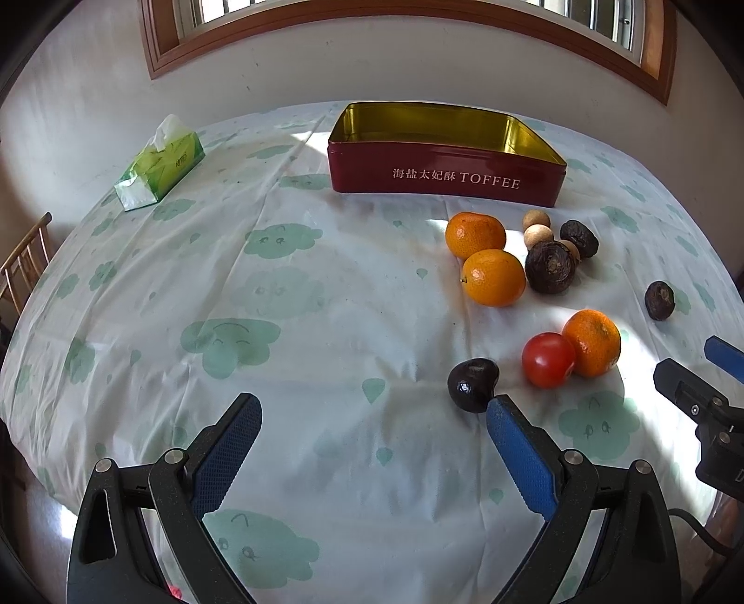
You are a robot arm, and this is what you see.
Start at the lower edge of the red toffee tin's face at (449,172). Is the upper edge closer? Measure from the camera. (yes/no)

Yes

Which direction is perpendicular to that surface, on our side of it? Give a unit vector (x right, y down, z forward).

x=-0.07, y=0.75, z=-0.65

